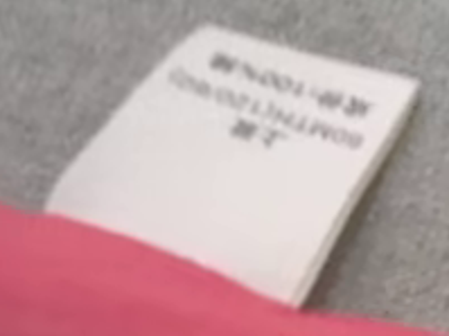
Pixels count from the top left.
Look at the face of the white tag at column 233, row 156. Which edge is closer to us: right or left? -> right
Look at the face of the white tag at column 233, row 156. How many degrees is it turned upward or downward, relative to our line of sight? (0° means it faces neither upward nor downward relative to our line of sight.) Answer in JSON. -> {"direction": "up", "degrees": 36}
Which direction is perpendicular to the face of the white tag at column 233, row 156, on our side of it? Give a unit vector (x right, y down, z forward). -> (-0.21, -0.57, -0.80)
